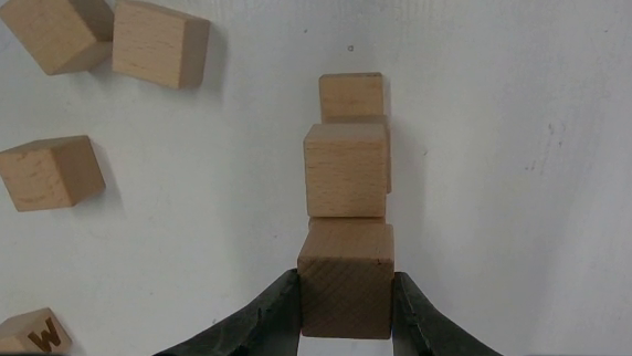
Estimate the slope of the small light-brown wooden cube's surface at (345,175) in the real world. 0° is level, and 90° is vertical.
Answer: 2°
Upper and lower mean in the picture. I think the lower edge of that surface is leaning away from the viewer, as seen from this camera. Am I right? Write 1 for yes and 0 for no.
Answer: 1
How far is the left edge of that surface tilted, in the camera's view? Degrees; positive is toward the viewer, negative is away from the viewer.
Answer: -4
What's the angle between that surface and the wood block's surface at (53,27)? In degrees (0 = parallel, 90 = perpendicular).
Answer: 3°
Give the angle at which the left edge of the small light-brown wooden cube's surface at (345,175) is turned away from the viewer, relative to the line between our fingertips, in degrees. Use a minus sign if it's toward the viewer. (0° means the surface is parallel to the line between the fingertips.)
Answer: 1
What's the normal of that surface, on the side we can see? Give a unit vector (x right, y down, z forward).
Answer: x=-0.13, y=0.28, z=-0.95
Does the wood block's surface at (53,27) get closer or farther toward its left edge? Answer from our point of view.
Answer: farther
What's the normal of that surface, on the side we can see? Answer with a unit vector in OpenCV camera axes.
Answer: x=-0.09, y=0.30, z=-0.95
